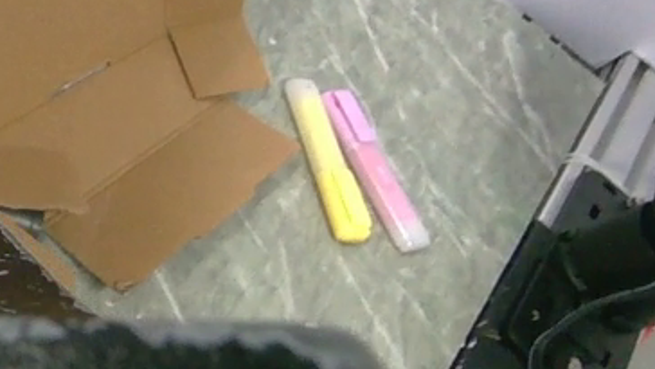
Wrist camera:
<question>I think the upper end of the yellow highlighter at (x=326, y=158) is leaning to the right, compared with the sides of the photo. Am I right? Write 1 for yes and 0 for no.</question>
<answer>0</answer>
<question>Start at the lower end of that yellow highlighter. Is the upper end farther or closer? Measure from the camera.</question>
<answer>farther</answer>
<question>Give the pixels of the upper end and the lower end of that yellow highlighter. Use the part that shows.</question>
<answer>(x=295, y=78) and (x=359, y=242)</answer>
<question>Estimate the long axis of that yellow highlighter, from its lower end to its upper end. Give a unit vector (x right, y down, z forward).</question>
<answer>x=-0.29, y=-0.87, z=0.41</answer>
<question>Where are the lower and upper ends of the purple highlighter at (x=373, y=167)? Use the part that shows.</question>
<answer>(x=414, y=250) and (x=334, y=89)</answer>
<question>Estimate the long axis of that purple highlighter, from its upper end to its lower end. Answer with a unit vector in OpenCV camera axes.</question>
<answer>x=0.37, y=0.90, z=-0.21</answer>
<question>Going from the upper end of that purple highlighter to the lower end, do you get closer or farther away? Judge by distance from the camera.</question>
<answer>closer</answer>
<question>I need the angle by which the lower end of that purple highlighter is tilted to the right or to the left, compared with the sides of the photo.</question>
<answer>to the right by 26 degrees</answer>
